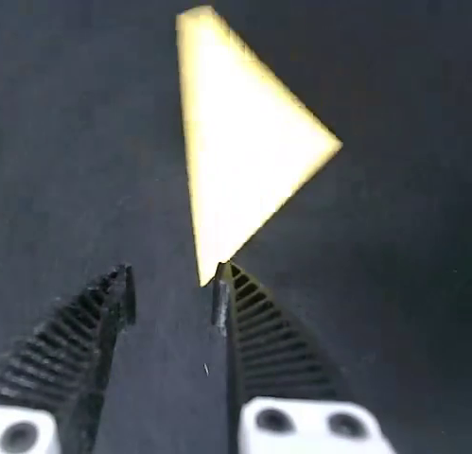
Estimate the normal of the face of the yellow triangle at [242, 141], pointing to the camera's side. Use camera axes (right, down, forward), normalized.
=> [0.07, 0.28, -0.96]
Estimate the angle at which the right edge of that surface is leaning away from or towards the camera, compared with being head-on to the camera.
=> 5 degrees away from the camera
